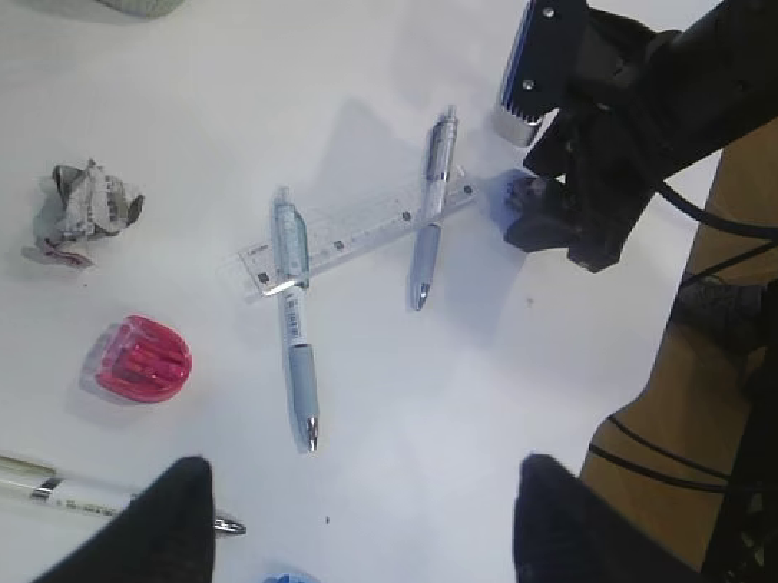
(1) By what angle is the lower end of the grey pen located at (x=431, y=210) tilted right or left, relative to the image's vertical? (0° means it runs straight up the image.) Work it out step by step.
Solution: Ends: lower (x=416, y=310); upper (x=447, y=105)
Result: left by 9 degrees
